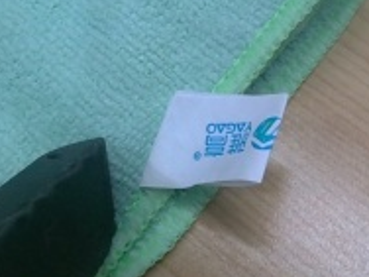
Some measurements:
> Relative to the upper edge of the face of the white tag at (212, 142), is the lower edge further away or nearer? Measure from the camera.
nearer
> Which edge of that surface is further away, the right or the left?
left
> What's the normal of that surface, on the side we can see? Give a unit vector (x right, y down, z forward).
x=-0.57, y=-0.26, z=-0.78
